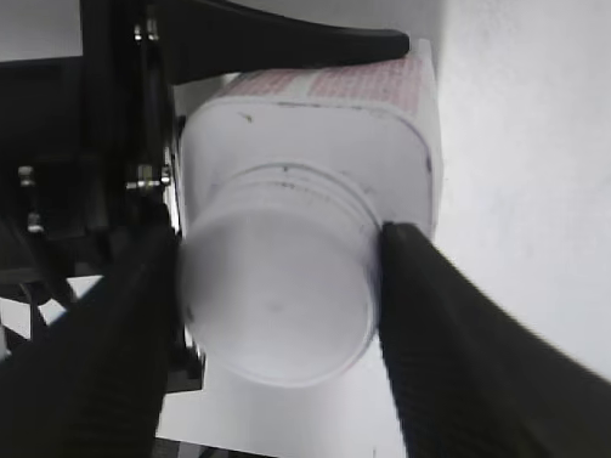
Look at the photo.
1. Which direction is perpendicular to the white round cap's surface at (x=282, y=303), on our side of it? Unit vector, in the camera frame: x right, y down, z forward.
[-0.14, 0.47, -0.87]
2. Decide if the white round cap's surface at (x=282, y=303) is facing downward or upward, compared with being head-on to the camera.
downward
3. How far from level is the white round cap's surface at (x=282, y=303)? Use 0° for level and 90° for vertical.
7 degrees
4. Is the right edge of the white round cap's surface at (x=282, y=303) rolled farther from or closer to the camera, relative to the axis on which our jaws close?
closer to the camera
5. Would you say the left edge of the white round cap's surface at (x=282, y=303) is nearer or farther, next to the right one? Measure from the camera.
farther
